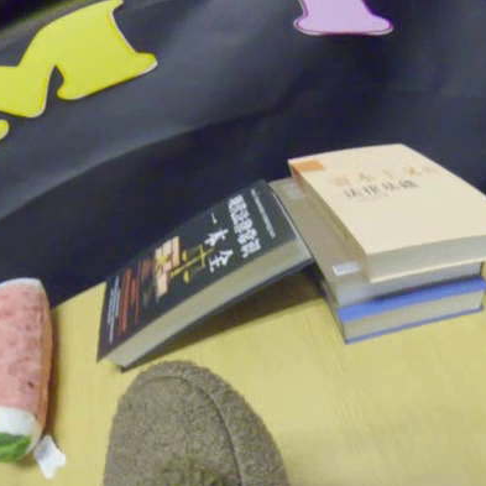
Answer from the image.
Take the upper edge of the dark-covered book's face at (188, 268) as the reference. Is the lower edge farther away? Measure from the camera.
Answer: no
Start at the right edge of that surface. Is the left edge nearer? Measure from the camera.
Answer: no
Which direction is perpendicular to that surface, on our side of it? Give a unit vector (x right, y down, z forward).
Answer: x=-0.55, y=-0.64, z=-0.53
